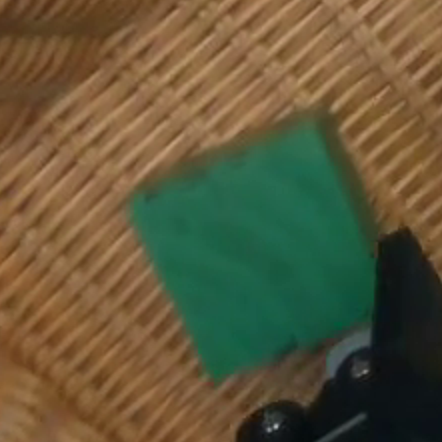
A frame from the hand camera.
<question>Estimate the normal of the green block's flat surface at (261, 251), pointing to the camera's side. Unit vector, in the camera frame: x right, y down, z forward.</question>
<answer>x=-0.17, y=0.18, z=-0.97</answer>
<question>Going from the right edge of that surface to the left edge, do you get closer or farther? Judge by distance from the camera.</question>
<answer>Farther.</answer>
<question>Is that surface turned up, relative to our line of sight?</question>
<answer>No.</answer>
